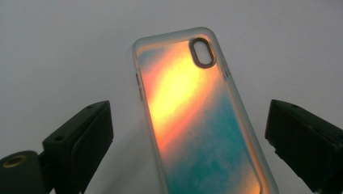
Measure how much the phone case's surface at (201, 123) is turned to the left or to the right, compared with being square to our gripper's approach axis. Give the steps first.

Normal (right, down, forward): x=0.06, y=-0.35, z=-0.93
Fingers: x=0.00, y=-0.32, z=0.95
Result: 5 deg to the right

